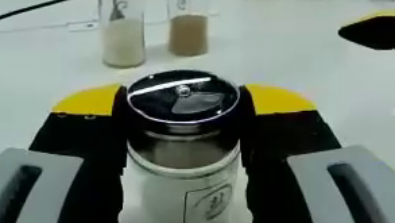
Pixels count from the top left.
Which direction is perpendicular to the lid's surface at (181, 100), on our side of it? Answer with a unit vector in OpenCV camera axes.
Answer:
x=0.05, y=-0.79, z=-0.61
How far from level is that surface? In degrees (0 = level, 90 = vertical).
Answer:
4°
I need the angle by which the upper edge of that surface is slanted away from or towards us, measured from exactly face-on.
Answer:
54° away
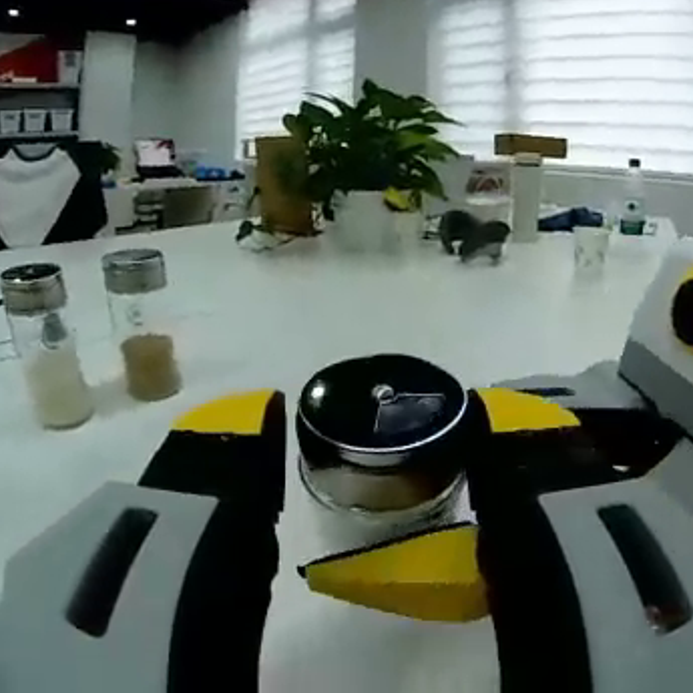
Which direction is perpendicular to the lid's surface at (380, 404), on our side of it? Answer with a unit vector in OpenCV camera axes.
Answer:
x=-0.08, y=-0.76, z=-0.65
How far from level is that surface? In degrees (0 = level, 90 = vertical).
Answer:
15°
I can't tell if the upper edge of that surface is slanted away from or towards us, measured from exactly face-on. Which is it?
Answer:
Away
